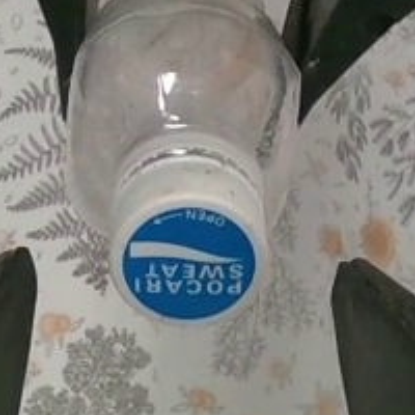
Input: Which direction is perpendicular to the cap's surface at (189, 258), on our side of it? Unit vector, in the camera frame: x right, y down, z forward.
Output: [0.05, 0.43, -0.90]
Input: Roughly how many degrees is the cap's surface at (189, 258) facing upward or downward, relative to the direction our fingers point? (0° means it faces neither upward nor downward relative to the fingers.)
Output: Upward by 27 degrees.
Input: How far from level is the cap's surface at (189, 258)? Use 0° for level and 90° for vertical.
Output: 42 degrees.
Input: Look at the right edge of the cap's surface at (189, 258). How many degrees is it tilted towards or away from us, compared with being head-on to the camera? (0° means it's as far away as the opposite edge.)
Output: Away from us by 2 degrees.
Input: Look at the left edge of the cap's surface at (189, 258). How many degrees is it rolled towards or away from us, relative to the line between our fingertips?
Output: Towards us by 2 degrees.
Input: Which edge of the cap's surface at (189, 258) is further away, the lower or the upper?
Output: The lower edge.
